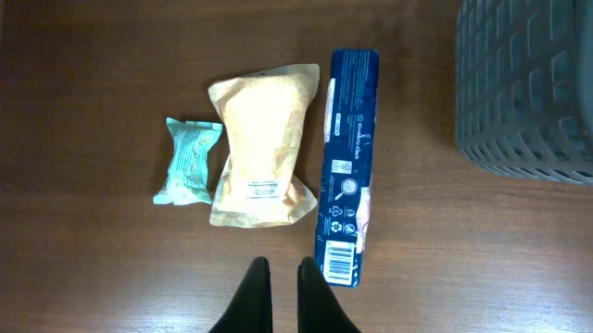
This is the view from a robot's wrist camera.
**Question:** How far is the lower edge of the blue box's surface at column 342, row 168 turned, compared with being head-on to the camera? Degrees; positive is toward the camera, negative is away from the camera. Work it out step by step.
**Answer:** Normal (right, down, forward): x=-0.12, y=-0.06, z=-0.99
Result: 3

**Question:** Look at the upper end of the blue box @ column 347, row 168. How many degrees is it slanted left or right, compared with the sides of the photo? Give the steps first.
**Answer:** Ends: upper column 357, row 49; lower column 336, row 285
Result: 5 degrees right.

